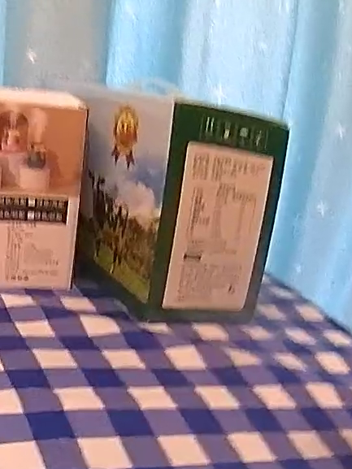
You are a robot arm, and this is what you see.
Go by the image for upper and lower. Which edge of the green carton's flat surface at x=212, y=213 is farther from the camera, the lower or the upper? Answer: Lower
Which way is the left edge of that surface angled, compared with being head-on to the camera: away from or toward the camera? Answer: Toward
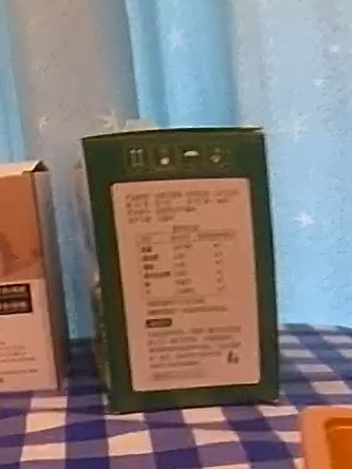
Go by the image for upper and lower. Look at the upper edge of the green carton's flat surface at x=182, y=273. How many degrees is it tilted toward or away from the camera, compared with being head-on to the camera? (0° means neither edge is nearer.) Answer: 8 degrees toward
